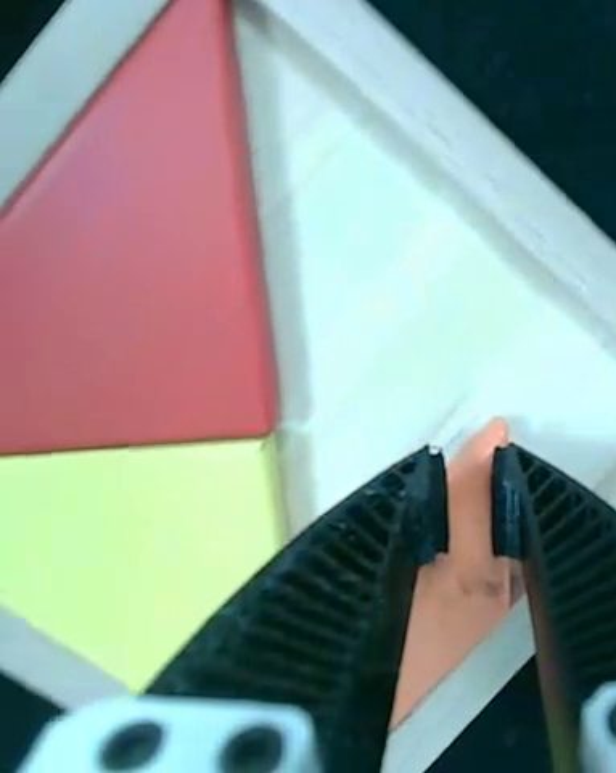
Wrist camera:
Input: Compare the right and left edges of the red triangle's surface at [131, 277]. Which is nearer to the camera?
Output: The right edge.
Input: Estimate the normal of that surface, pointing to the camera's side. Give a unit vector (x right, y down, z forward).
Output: x=-0.13, y=0.23, z=-0.97
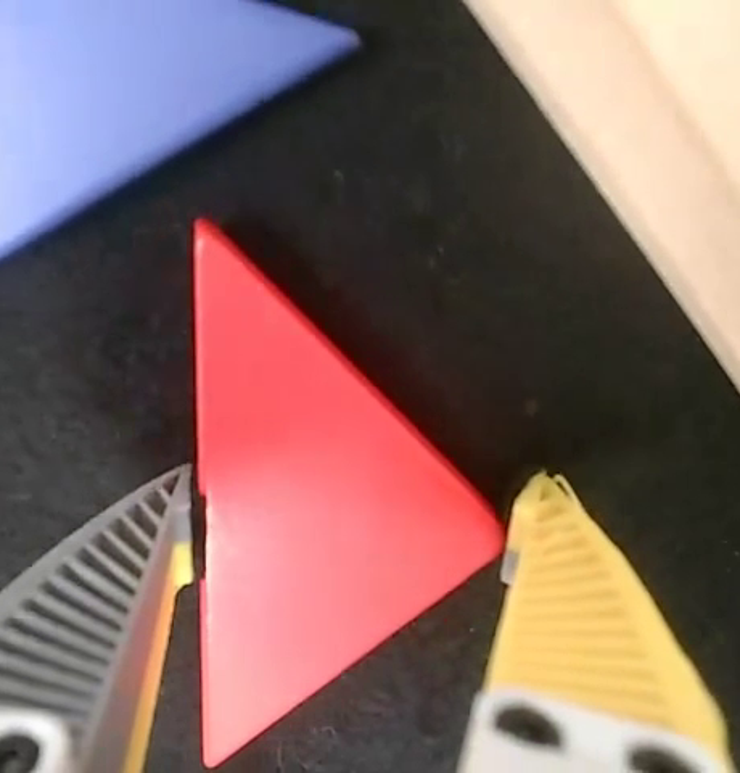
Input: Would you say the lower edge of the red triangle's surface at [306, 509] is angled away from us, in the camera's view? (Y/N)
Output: Y
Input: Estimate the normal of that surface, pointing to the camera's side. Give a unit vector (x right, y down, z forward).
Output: x=0.09, y=0.33, z=-0.94
